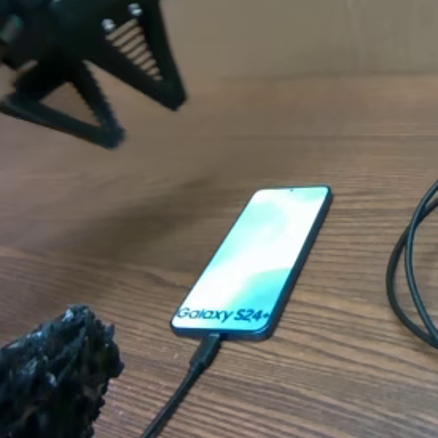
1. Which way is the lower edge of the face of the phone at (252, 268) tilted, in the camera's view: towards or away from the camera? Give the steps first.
Normal (right, down, forward): (-0.36, -0.78, -0.52)
Result: Towards
